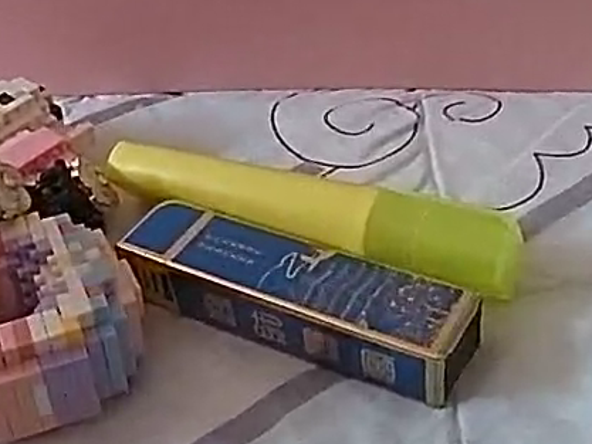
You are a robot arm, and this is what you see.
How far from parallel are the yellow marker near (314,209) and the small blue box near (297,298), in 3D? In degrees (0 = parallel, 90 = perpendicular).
4°
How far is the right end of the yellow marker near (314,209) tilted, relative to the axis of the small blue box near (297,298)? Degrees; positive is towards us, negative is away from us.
-1
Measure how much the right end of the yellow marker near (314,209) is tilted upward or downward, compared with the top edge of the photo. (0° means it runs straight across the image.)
14° downward
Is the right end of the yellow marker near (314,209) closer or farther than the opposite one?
closer
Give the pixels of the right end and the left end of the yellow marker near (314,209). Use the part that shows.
(522,261) and (106,158)
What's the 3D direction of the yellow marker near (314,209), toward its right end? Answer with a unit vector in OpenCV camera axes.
[0.86, 0.22, -0.45]
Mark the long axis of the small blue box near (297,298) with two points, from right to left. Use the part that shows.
(472,361) and (123,232)
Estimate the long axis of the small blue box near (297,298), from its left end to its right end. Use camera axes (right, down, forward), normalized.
[0.84, 0.28, -0.47]
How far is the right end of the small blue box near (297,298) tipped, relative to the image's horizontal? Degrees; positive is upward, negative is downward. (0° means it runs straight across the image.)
-20
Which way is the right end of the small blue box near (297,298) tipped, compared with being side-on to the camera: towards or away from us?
towards us
